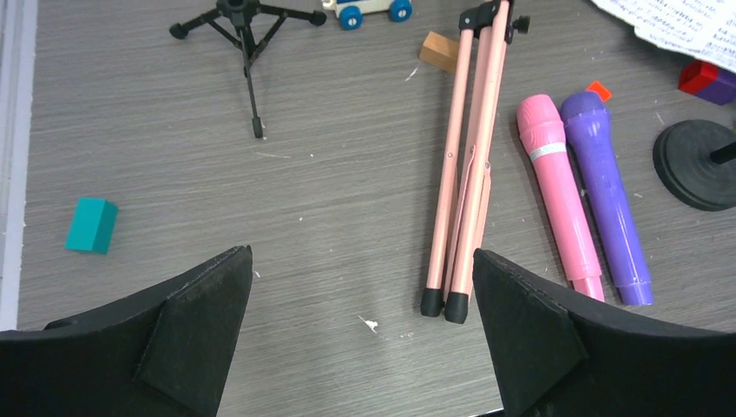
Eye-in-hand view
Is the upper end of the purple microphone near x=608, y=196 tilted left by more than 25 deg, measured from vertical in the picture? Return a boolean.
False
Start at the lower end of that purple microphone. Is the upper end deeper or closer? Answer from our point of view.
Deeper.
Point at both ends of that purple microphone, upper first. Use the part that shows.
x=577, y=93 and x=640, y=305
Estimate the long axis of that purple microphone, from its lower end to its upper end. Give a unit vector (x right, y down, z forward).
x=-0.15, y=-0.96, z=0.22
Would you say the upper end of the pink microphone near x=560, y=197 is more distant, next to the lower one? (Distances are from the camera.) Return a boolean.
True
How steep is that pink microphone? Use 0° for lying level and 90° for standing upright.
4 deg.
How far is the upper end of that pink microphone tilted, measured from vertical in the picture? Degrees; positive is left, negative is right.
17
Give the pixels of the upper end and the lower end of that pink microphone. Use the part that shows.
x=530, y=96 and x=592, y=302
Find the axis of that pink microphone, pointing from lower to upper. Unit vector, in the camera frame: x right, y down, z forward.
x=-0.18, y=-0.96, z=0.22
